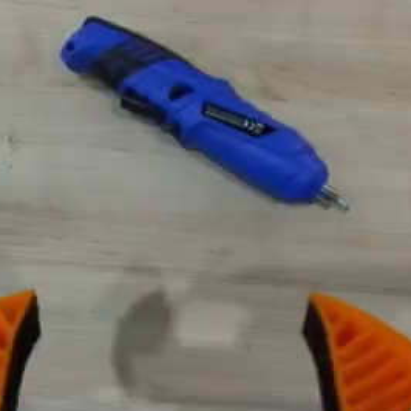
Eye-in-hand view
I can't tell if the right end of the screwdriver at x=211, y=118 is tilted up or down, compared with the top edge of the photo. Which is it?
down
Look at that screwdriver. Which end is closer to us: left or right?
right
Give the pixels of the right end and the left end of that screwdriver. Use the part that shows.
x=346, y=208 and x=72, y=26
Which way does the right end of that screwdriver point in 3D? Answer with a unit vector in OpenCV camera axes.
x=0.82, y=0.57, z=-0.12
